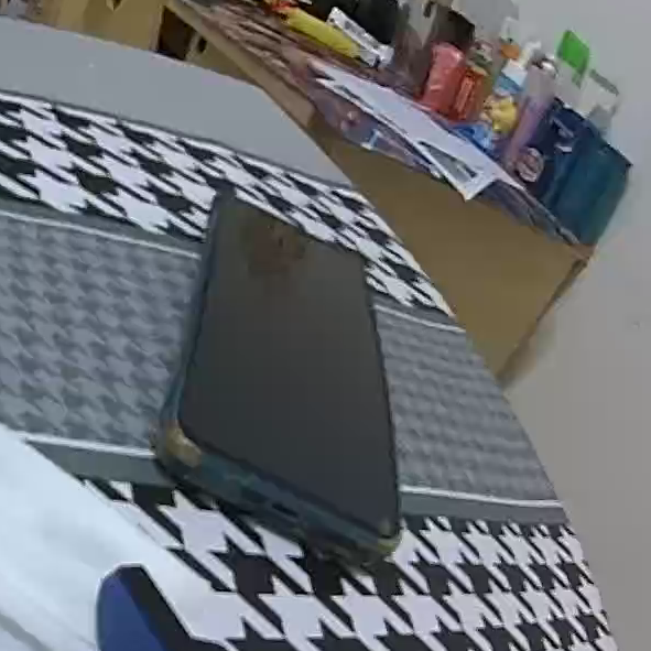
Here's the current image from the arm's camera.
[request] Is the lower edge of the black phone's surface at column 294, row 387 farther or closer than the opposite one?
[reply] Closer
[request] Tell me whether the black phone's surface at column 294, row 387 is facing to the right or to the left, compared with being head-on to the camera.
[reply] To the right
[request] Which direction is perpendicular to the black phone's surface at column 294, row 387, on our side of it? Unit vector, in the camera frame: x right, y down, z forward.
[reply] x=0.51, y=-0.74, z=-0.44
